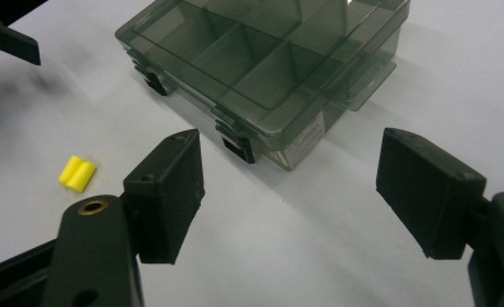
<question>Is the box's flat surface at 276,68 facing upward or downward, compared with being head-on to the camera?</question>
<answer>Up</answer>
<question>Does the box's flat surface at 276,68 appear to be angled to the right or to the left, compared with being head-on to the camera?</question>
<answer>Left</answer>
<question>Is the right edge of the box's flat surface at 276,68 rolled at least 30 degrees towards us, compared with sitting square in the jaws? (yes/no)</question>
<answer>No</answer>
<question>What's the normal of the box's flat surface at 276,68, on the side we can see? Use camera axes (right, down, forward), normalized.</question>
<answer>(-0.30, -0.55, -0.78)</answer>
